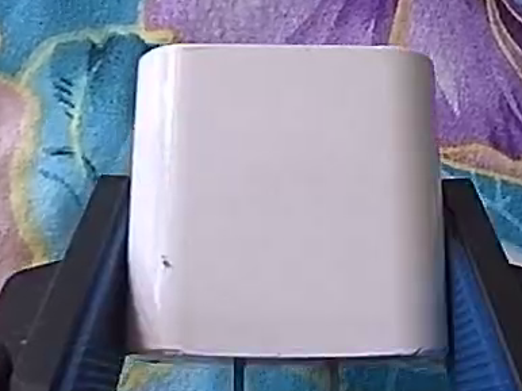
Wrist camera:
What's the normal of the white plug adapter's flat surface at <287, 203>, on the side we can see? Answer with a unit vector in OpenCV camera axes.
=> (-0.01, -0.23, -0.97)
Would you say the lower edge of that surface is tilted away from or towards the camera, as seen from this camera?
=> towards the camera
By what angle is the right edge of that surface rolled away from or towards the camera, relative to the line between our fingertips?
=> 0°
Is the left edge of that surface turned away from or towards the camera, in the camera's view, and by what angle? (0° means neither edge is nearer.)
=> 1° towards the camera
